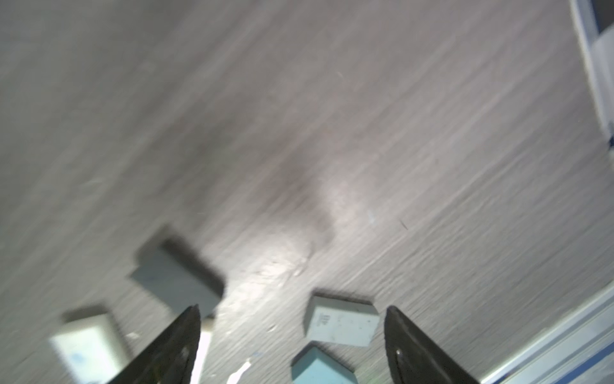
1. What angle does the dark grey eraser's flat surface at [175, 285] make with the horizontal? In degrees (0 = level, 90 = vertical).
6°
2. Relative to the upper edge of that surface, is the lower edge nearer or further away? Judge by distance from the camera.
Further away
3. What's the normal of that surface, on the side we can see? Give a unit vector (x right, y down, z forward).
(0.13, 0.17, -0.98)
